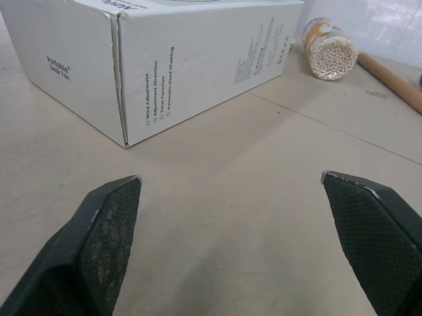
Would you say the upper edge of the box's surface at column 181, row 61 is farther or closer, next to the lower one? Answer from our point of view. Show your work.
Normal (right, down, forward): [0.77, 0.47, -0.42]
Result: Closer.
